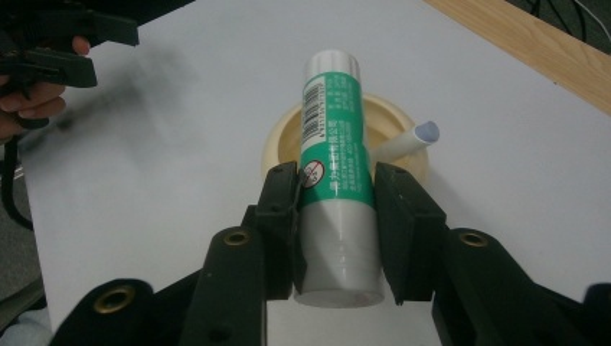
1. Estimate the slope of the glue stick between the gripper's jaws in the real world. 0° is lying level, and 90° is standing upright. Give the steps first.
Ends: lower [343, 306]; upper [328, 50]
Axis, upper to lower (right, down, forward): x=0.01, y=0.88, z=-0.47
Up: x=-0.11, y=-0.48, z=-0.87
Result: 1 deg
